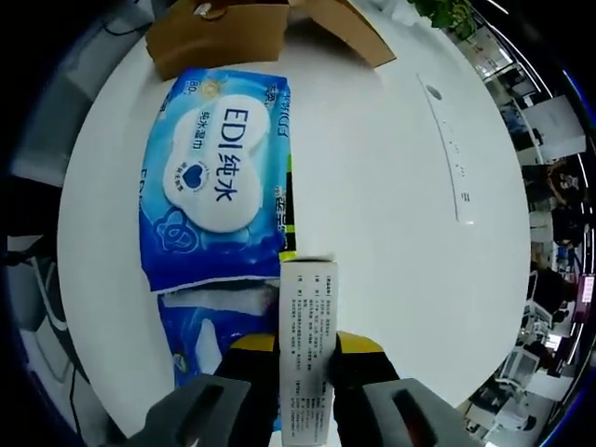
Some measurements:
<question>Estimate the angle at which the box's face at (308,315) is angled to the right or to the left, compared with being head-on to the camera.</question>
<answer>right by 5 degrees</answer>
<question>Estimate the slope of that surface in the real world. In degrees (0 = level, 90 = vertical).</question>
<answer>16 degrees</answer>
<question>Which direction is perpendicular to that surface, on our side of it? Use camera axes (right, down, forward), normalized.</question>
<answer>x=0.03, y=-0.36, z=-0.93</answer>
